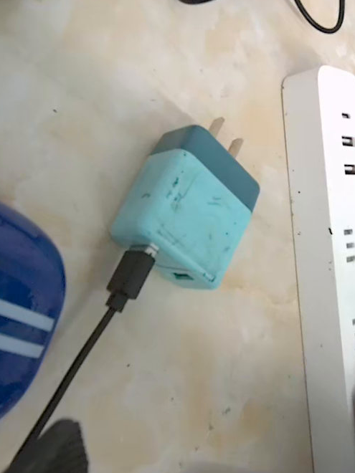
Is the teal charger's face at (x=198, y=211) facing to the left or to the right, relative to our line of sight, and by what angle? to the right by 37°
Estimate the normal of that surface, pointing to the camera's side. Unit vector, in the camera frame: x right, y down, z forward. x=0.57, y=-0.03, z=-0.82
